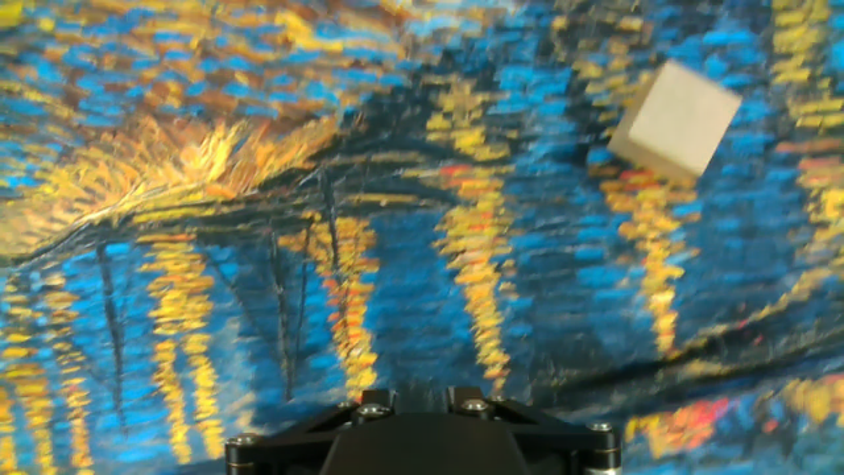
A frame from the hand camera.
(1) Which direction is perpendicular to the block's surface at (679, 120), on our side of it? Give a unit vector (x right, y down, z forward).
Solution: (-0.07, -0.02, -1.00)
